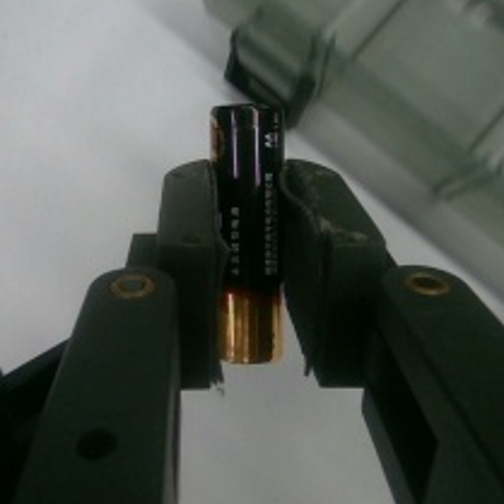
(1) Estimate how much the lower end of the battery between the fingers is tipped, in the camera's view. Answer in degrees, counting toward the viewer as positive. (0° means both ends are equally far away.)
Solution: -6
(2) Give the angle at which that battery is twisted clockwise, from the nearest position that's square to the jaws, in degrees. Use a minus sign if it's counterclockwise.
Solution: -4
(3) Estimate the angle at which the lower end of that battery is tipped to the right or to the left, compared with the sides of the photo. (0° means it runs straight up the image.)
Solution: 3° to the right
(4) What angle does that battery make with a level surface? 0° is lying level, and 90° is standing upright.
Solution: 11°
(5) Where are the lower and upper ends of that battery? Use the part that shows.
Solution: [257, 363] and [242, 105]
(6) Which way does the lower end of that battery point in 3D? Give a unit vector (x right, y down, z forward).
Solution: [0.05, 0.99, 0.13]
